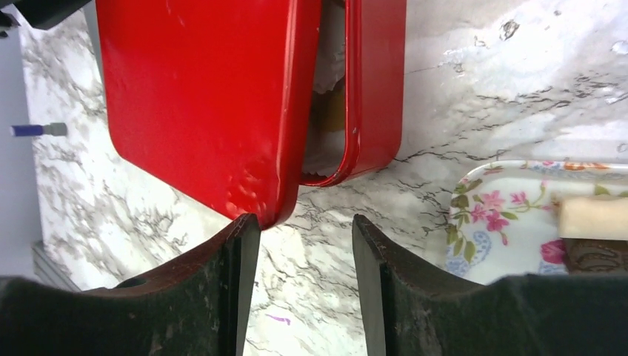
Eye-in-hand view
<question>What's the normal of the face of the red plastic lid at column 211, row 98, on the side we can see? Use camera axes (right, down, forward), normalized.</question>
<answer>(-0.60, 0.18, -0.78)</answer>
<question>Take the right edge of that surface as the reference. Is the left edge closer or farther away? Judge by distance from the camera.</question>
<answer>Farther away</answer>
